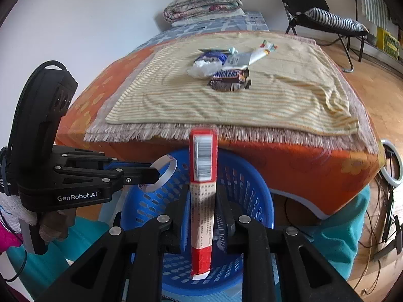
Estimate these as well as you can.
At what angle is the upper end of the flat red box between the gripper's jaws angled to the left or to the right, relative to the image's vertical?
Right by 1°

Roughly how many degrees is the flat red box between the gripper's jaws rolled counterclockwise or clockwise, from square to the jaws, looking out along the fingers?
0°

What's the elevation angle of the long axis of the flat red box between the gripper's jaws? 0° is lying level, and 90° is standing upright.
41°

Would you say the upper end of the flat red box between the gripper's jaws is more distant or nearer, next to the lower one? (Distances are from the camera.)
Nearer

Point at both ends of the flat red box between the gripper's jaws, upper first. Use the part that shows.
column 204, row 128 and column 201, row 280

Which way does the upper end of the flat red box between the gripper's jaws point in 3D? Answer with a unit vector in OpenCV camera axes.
x=0.01, y=-0.99, z=-0.17

